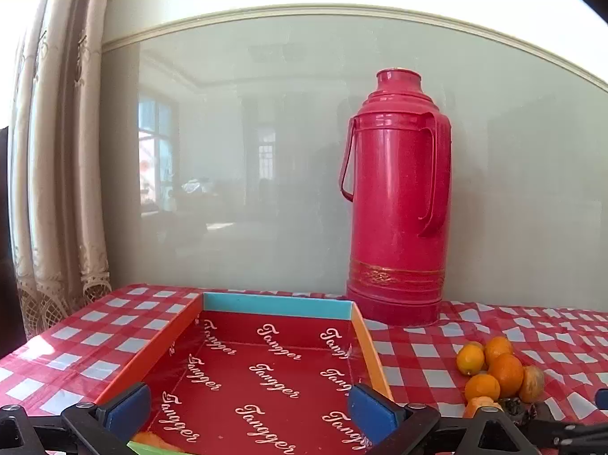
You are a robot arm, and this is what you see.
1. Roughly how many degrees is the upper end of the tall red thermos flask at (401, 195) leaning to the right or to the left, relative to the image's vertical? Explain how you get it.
Ends: upper (390, 68); lower (395, 325)
Result: 1° to the left
